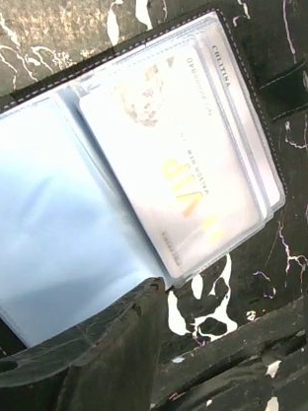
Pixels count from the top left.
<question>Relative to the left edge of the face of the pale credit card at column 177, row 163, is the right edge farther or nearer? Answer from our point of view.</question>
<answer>farther</answer>
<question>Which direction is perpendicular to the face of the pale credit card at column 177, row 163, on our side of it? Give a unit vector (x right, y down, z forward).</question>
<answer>x=0.37, y=0.15, z=-0.92</answer>
